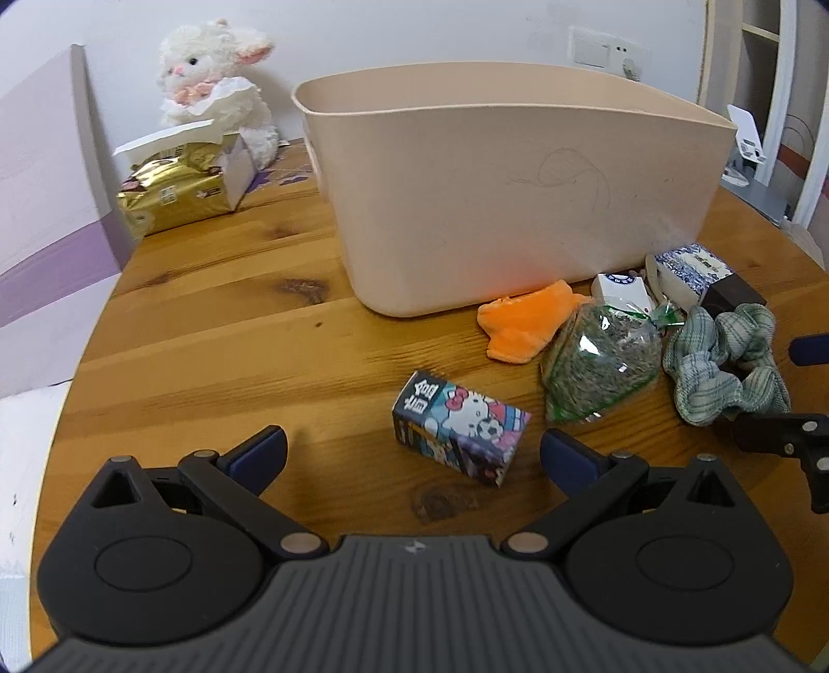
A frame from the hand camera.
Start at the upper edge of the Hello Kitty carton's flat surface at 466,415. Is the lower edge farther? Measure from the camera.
no
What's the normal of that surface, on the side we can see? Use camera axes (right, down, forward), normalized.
(-0.06, -0.67, -0.74)
